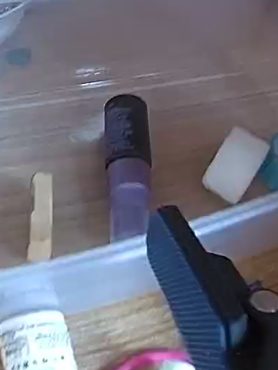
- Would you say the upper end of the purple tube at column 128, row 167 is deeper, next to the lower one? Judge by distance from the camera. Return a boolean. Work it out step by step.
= Ends: upper column 124, row 94; lower column 131, row 241
Axis, lower to upper (right, down, forward): [-0.05, -0.91, 0.42]
Result: true
